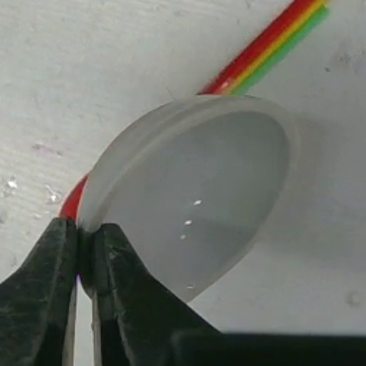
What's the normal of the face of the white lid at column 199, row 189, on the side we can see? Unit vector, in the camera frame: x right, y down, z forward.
x=0.42, y=0.43, z=-0.80
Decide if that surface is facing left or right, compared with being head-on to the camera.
Right.
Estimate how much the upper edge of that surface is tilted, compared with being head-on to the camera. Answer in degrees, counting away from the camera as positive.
-29
